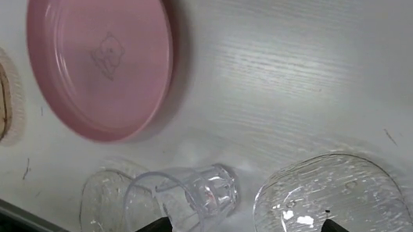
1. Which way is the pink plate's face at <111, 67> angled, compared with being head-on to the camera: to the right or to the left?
Left.
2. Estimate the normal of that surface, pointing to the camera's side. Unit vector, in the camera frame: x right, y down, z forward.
(-0.51, 0.04, -0.86)
